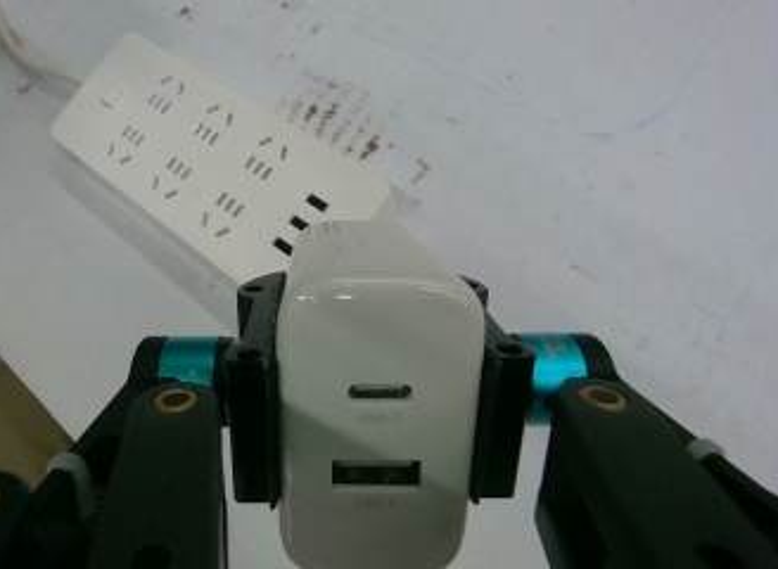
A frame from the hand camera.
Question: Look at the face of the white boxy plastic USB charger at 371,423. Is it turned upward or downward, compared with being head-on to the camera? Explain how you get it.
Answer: Normal (right, down, forward): [0.15, 0.25, -0.96]
Result: Down

